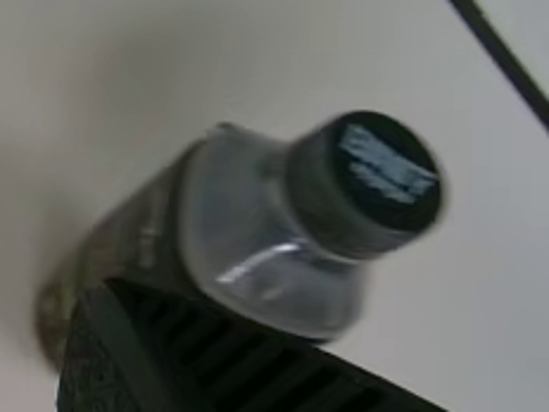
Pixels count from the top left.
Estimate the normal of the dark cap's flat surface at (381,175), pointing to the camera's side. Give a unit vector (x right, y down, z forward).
(0.54, -0.39, -0.75)
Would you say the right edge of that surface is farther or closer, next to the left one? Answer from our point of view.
farther
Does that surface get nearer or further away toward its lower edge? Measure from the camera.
nearer
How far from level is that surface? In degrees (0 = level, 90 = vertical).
4 deg
